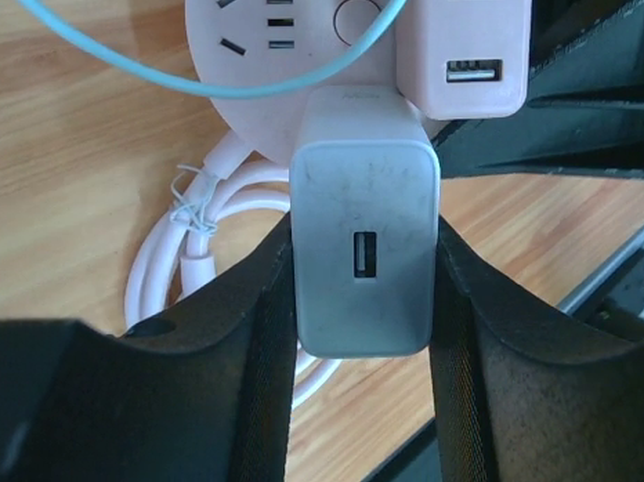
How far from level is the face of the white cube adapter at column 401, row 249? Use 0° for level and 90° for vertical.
39 degrees

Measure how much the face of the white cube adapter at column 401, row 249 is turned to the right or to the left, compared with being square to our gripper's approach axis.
right by 1 degree

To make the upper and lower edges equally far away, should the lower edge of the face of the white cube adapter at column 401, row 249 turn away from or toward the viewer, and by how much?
turn it toward the viewer by 27 degrees

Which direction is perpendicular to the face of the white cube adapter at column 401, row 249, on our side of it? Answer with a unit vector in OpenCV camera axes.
x=-0.07, y=0.43, z=-0.90

